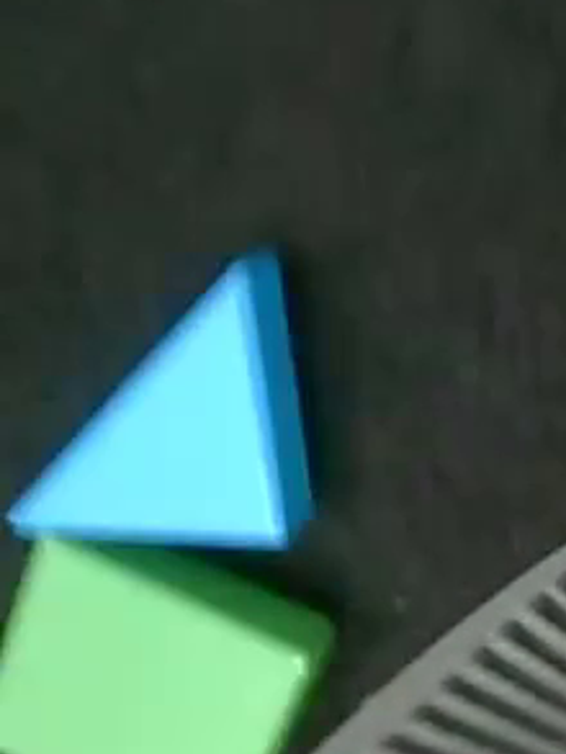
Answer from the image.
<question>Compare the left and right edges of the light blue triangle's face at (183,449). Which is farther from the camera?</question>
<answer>left</answer>
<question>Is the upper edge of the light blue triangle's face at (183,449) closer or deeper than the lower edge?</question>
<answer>closer</answer>
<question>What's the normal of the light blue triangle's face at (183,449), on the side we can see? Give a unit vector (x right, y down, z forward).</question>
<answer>x=-0.46, y=0.35, z=-0.82</answer>
